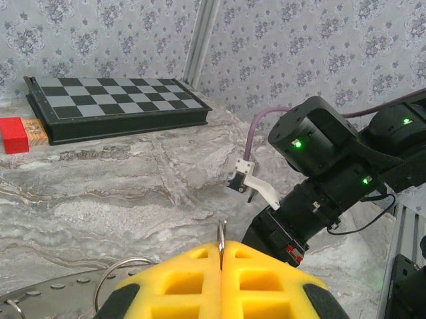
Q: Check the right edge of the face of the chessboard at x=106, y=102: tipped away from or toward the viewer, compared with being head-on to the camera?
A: away
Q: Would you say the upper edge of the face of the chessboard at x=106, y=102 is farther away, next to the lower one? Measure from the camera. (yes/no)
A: yes
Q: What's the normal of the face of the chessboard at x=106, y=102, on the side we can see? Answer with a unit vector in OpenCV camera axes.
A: x=0.29, y=-0.78, z=-0.56
